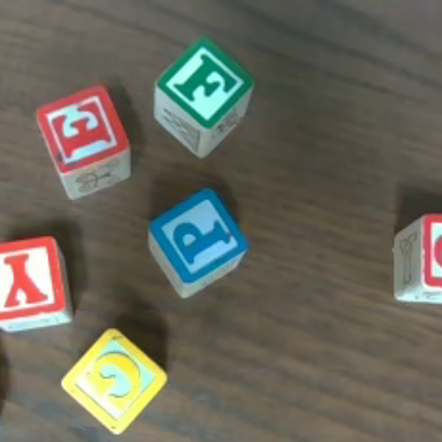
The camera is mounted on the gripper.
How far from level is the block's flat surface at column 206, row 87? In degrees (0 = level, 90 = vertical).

0 degrees

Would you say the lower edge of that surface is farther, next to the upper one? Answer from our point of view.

no

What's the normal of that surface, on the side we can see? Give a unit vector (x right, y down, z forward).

x=0.12, y=-0.30, z=-0.95

